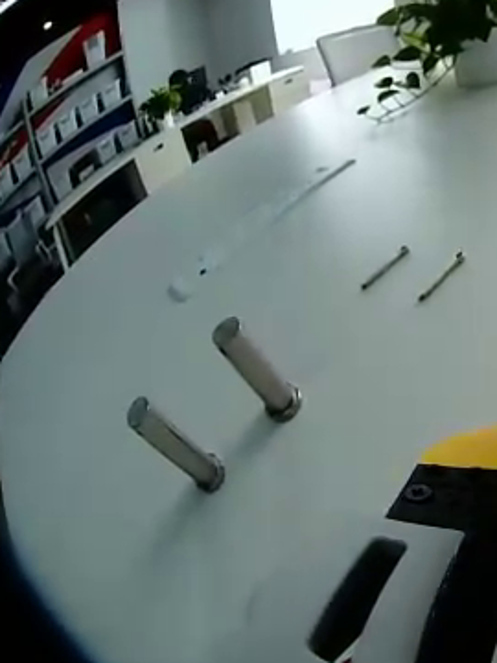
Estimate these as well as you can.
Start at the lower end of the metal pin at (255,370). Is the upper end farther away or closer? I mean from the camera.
closer
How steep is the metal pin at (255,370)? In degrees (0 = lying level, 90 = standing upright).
88°
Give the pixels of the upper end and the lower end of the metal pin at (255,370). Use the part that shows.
(218,324) and (295,414)
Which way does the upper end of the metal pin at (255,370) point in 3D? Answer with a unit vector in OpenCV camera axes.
[-0.53, -0.66, -0.53]
